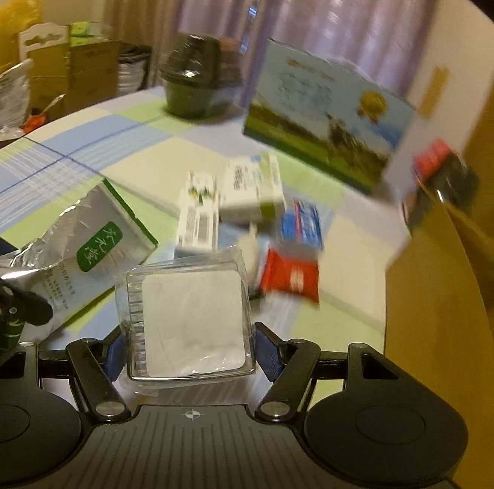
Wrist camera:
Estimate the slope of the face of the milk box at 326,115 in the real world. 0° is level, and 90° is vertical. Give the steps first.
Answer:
Normal (right, down, forward): (-0.37, 0.55, -0.75)
Up: (0.30, -0.69, -0.66)
Result: 90°
